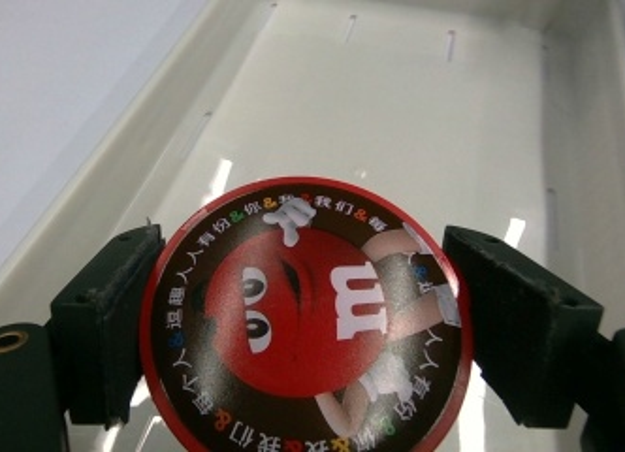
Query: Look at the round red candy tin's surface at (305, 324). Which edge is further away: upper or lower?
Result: the upper edge
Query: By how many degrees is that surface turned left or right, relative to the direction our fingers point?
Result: left by 1°
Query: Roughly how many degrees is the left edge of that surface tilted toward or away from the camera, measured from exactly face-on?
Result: toward the camera by 5°
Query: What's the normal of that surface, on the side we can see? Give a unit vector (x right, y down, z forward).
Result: x=0.10, y=-0.41, z=-0.91
